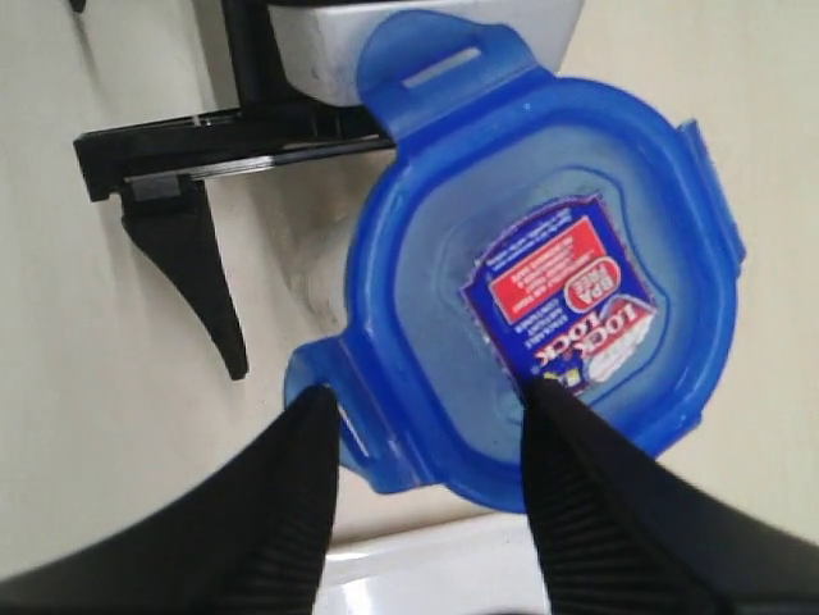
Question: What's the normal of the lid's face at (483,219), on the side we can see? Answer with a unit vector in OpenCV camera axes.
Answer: (0.32, -0.02, -0.95)

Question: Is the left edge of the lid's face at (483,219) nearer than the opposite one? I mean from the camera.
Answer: yes

